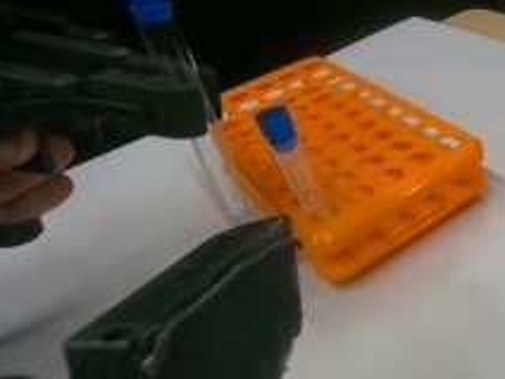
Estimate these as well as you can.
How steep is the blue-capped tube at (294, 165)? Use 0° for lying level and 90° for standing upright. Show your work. Ends: upper (267, 108); lower (320, 218)
Axis, lower to upper (right, down, forward): (-0.37, -0.70, -0.61)
Up: (-0.39, -0.78, -0.50)
Result: 82 degrees
